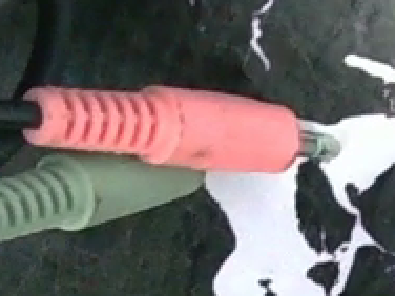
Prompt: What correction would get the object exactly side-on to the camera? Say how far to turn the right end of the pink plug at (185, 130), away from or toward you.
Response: Turn it 37 degrees toward me

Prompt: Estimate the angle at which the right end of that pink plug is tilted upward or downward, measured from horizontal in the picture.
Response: 6 degrees downward

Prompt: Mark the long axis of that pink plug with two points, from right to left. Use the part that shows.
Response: (333, 146) and (25, 112)

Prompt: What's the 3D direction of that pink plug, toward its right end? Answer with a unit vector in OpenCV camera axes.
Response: [0.80, 0.06, 0.59]

